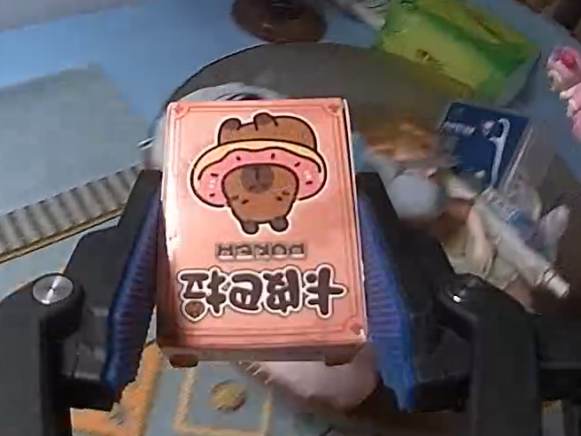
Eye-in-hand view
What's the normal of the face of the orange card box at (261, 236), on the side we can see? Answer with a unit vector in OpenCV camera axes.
[0.04, -0.35, -0.94]

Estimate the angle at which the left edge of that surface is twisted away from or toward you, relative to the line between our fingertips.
1° away from me.

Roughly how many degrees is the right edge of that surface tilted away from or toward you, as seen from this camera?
0°.

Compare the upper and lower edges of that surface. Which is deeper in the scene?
The upper edge.

